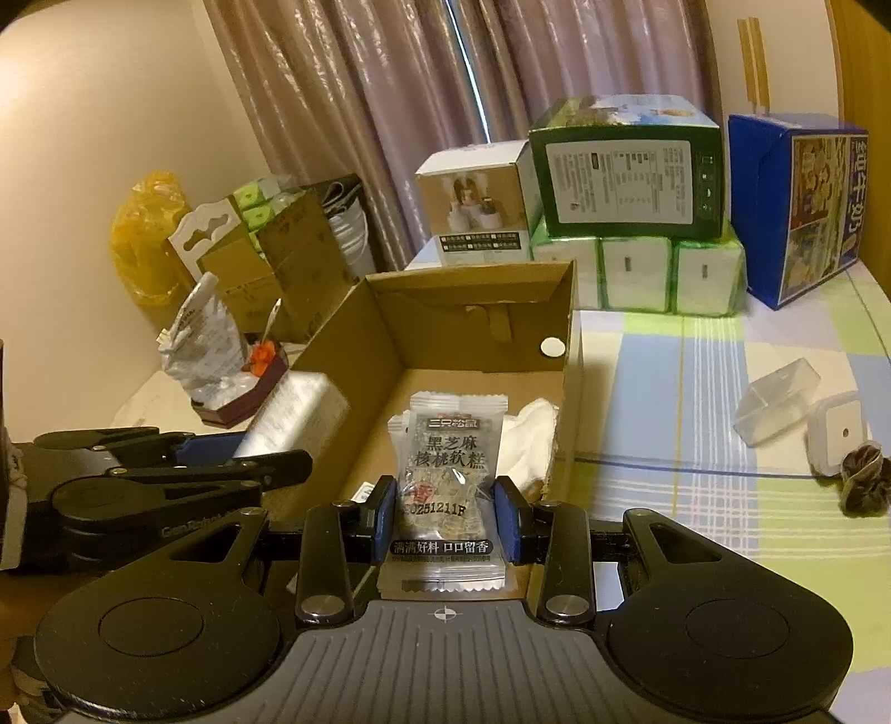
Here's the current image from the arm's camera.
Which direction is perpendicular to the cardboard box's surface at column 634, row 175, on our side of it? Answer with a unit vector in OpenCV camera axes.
x=-0.35, y=0.66, z=-0.67
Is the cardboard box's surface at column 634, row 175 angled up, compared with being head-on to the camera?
no
